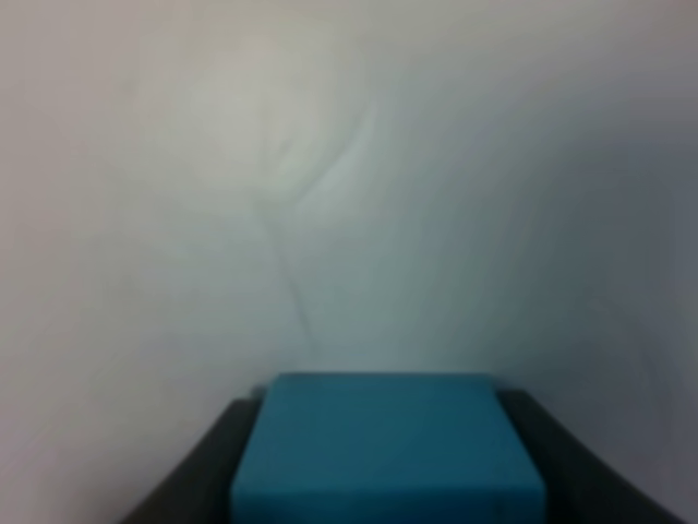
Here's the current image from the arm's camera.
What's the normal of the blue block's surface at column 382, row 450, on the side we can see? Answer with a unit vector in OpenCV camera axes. [0.01, -0.94, -0.33]
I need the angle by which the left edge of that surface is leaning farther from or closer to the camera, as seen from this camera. Closer to the camera by 3°
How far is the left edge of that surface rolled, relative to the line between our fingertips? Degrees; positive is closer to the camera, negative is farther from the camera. 0
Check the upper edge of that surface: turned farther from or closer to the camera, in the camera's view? Farther from the camera
